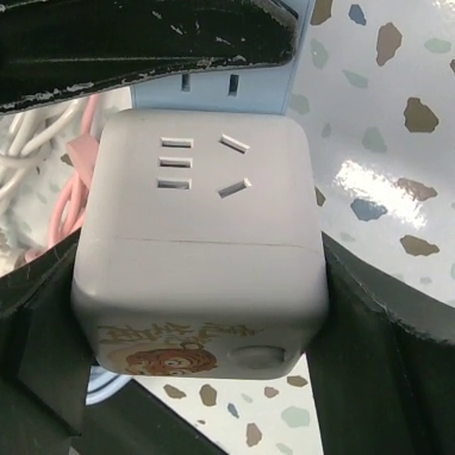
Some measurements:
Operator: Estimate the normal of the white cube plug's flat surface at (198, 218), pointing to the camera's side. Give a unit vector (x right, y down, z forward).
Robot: (0.07, -0.50, -0.86)
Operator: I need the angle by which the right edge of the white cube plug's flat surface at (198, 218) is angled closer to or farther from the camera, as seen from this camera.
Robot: Farther from the camera by 1°
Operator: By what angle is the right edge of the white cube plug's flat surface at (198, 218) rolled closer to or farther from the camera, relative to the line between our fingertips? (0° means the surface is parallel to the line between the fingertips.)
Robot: Farther from the camera by 2°
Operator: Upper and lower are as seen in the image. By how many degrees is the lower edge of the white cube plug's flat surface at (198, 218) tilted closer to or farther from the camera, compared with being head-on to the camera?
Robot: Closer to the camera by 31°
